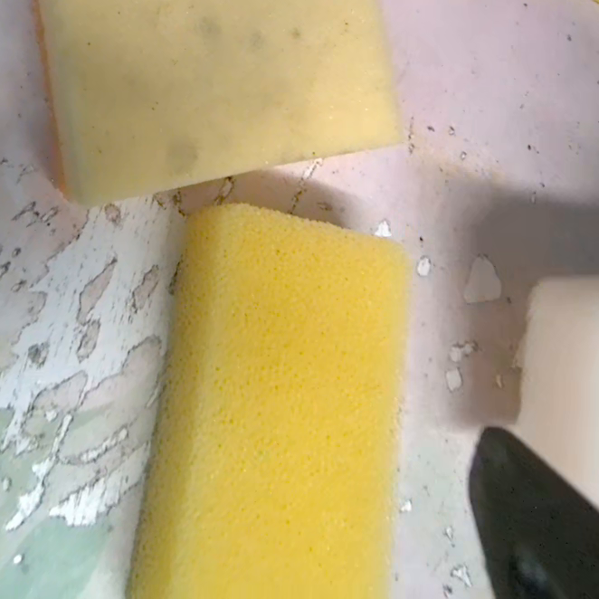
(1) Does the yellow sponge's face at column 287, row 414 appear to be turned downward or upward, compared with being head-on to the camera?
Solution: Downward.
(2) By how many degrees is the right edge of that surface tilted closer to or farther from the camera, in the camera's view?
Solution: Farther from the camera by 34°.
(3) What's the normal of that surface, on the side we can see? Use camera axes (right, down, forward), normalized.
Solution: [0.56, 0.08, -0.82]
